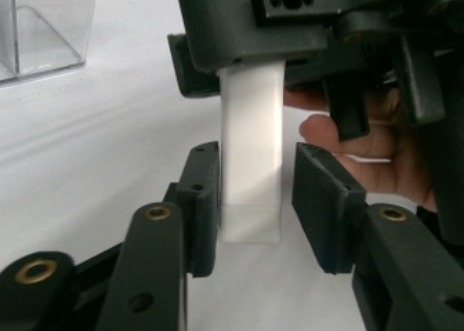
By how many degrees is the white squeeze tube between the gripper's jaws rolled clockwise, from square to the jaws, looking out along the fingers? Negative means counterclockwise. 0
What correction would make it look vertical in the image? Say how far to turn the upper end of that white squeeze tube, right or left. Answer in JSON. {"turn": "none", "degrees": 0}
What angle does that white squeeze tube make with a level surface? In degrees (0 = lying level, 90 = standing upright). 40°
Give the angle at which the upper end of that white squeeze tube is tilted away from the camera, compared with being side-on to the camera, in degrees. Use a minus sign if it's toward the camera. -5
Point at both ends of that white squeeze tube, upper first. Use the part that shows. (251,61) and (250,242)
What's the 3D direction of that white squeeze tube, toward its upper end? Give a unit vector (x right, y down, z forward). (0.00, -0.99, -0.12)
